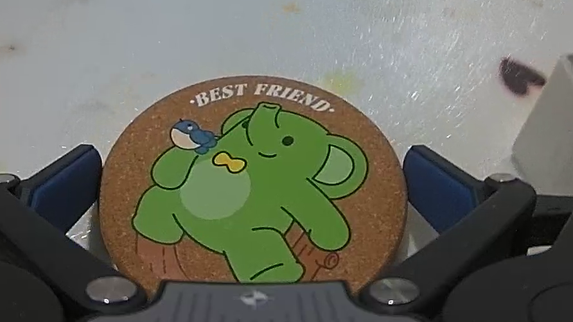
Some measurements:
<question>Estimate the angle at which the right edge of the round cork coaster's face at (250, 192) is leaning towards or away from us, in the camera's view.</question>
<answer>Away by 1°.</answer>
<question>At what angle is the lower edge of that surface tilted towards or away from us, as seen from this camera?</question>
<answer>Towards by 28°.</answer>
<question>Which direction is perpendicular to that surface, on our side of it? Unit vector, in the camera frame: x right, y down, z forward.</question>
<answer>(0.07, -0.52, -0.85)</answer>
